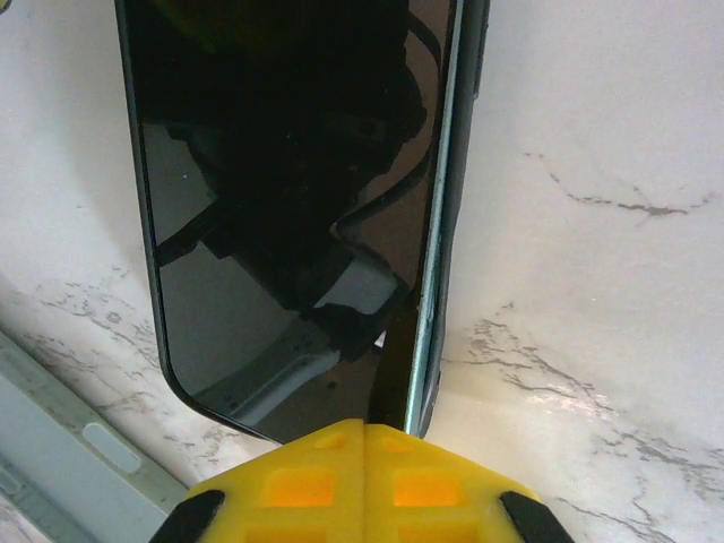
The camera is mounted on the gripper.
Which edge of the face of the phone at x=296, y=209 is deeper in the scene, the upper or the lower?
Lower

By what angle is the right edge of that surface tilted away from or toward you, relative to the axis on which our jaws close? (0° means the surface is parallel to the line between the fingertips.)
Toward by 19 deg

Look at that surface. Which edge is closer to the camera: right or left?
Right

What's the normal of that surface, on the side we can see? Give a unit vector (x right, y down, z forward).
[-0.34, 0.29, -0.90]

